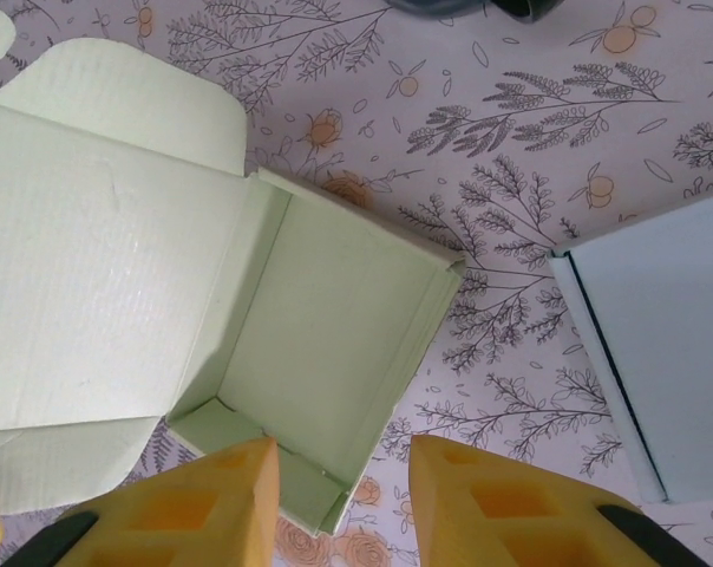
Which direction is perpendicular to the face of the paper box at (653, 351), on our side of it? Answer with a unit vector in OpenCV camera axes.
x=-0.36, y=0.15, z=-0.92

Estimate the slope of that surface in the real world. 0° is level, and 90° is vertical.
3 deg.

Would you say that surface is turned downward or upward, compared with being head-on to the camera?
Downward.

